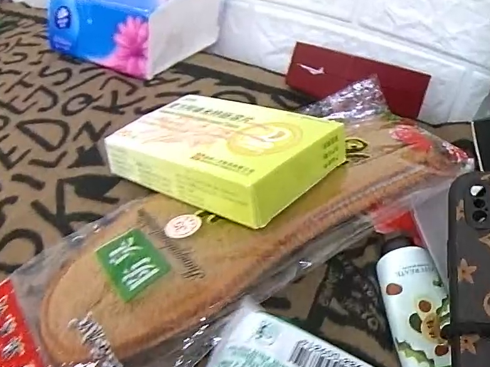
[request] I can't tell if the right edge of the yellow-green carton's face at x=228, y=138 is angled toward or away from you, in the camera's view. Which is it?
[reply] Toward
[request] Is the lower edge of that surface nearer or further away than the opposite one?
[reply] Nearer
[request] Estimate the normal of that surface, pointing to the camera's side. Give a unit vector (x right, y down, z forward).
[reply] [-0.15, -0.86, -0.48]
